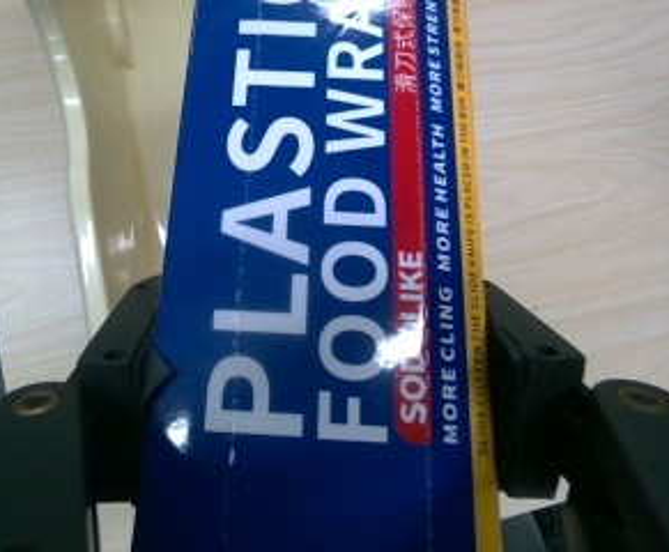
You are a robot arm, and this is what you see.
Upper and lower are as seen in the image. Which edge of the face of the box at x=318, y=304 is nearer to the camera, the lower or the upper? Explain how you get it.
Normal (right, down, forward): (0.12, -0.27, -0.96)
Result: Lower.

